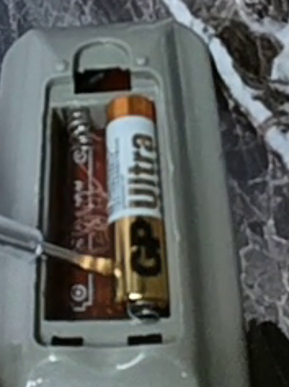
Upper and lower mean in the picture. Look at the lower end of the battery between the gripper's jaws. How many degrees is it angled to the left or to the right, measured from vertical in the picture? 4 degrees to the right.
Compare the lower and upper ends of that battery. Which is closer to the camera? The lower end.
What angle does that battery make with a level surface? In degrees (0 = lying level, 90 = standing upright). 28 degrees.
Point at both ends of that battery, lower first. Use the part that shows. (145,319) and (128,95)
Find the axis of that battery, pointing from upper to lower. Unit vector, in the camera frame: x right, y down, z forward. [0.08, 0.91, -0.41]
